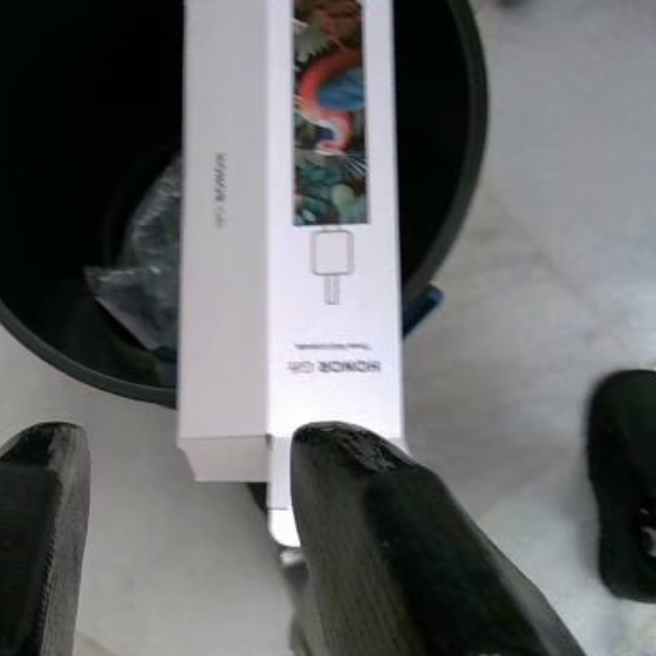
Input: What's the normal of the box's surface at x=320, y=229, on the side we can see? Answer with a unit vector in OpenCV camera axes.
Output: [0.00, -0.19, -0.98]
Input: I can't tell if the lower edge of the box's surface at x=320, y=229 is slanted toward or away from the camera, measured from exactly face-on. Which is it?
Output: Toward
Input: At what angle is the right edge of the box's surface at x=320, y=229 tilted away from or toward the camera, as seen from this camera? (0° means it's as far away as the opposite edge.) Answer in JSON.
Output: {"direction": "toward", "degrees": 1}
